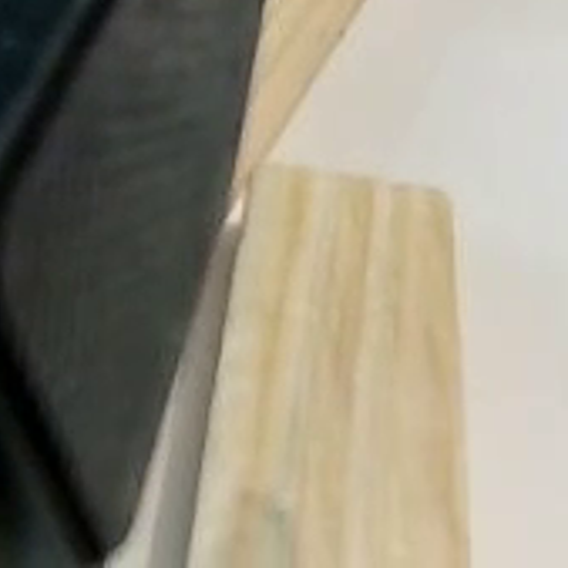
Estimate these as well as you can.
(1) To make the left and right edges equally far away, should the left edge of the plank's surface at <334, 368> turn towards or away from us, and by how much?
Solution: turn it 4 deg away from us
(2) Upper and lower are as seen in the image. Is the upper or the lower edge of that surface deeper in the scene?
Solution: the upper edge
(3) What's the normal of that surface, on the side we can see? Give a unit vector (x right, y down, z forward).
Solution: [0.03, -0.59, -0.81]
